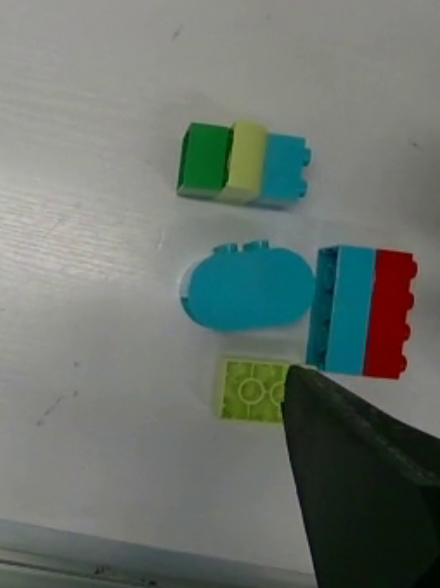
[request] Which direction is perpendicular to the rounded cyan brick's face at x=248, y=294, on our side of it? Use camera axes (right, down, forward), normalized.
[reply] x=0.17, y=0.04, z=-0.98
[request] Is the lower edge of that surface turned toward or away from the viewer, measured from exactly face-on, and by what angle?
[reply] away by 2°
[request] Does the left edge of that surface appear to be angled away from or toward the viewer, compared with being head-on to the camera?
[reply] toward
